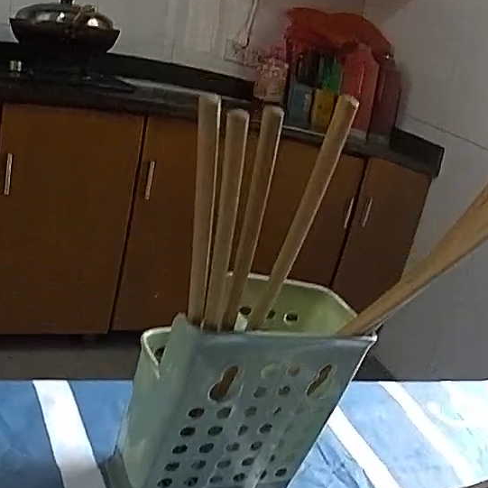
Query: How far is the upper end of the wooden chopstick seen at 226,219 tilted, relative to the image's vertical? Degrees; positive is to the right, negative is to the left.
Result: 7
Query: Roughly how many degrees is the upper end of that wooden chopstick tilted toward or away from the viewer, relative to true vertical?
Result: 31 degrees toward
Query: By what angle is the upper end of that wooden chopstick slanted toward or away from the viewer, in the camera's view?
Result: 48 degrees toward
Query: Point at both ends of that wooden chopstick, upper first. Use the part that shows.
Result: 237,109 and 208,330
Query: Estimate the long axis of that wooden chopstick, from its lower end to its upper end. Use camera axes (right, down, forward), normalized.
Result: x=0.14, y=-0.66, z=-0.74
